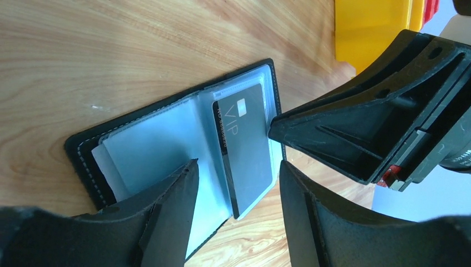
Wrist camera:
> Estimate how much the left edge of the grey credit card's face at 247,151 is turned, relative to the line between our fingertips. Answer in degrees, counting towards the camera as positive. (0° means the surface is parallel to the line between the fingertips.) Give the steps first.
Normal (right, down, forward): x=0.76, y=0.15, z=-0.63
Line between the fingertips: x=1.00, y=0.01, z=-0.01
Result: 50
